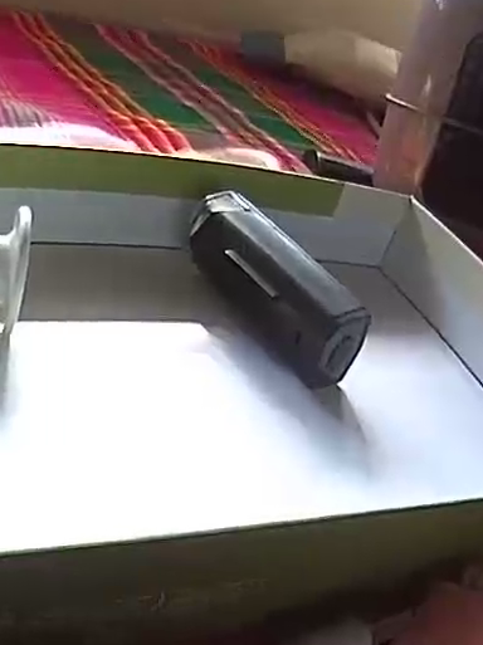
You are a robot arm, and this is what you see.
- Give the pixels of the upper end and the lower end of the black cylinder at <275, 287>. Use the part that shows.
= <194, 208> and <353, 369>
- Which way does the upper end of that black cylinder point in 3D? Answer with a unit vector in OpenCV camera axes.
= x=-0.58, y=-0.63, z=0.51
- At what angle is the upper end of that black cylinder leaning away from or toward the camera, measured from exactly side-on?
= away by 31°
